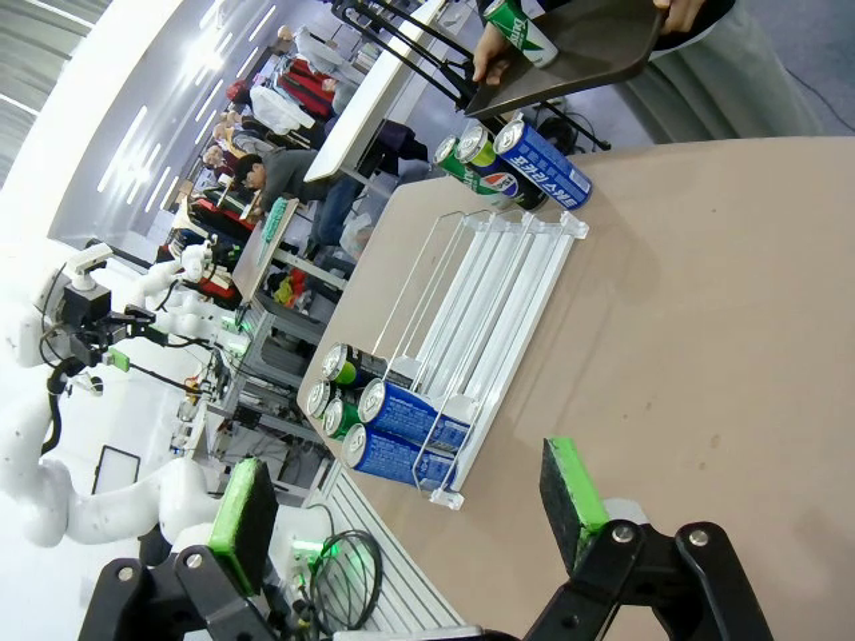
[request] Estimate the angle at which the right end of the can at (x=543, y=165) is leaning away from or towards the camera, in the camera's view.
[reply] 31° away
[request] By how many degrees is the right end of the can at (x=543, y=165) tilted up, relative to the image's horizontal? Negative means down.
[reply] -39
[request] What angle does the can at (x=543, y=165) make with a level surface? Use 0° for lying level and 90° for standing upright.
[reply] 89°
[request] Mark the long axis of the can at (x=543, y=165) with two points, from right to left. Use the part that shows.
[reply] (x=586, y=200) and (x=500, y=130)
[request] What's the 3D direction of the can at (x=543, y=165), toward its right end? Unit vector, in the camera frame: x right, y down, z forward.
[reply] [0.79, 0.39, 0.48]
